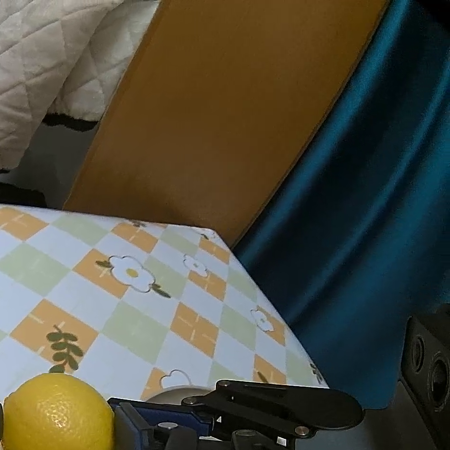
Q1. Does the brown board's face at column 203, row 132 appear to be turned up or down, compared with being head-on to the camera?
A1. Down

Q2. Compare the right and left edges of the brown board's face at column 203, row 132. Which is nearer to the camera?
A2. The left edge

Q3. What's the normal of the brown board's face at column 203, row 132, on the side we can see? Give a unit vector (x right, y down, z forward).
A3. x=0.21, y=0.49, z=-0.85

